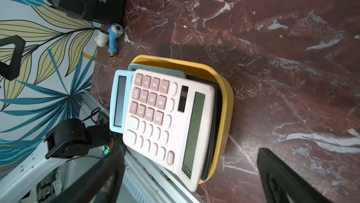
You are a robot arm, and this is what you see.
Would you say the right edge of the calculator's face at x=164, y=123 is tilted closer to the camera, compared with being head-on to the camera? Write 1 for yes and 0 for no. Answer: 1
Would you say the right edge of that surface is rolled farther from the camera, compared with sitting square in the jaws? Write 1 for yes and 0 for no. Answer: 0
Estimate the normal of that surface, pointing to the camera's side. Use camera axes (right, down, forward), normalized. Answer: x=-0.50, y=0.07, z=-0.86
